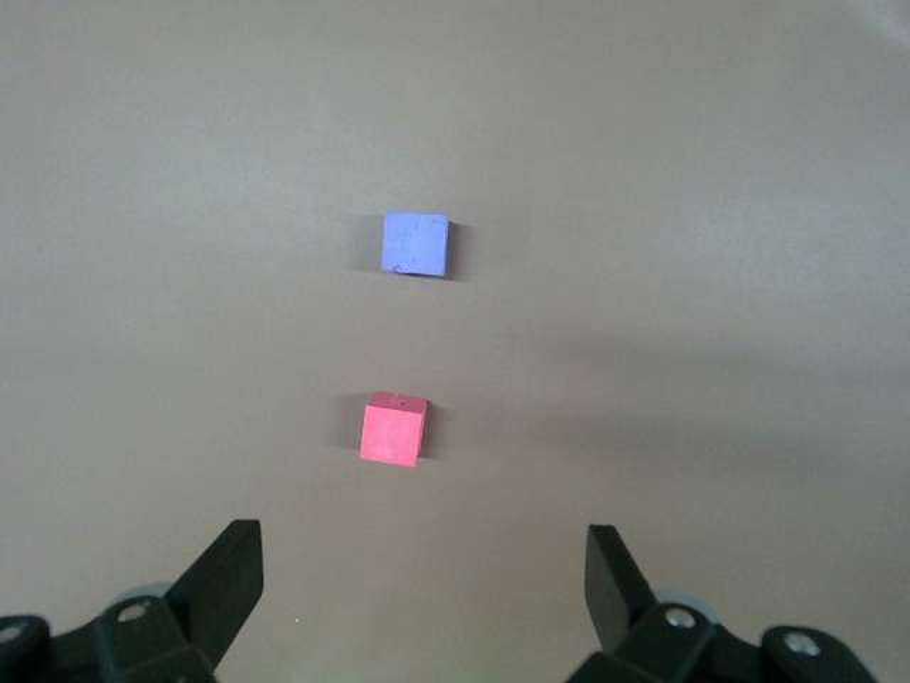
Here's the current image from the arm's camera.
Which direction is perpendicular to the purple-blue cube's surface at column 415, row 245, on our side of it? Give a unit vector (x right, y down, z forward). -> [0.02, 0.11, -0.99]
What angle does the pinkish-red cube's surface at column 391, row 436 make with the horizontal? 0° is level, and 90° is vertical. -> 1°
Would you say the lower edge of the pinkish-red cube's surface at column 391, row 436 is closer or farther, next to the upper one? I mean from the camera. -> farther
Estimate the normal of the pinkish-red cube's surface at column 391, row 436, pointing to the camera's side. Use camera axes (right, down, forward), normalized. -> [-0.04, 0.13, -0.99]
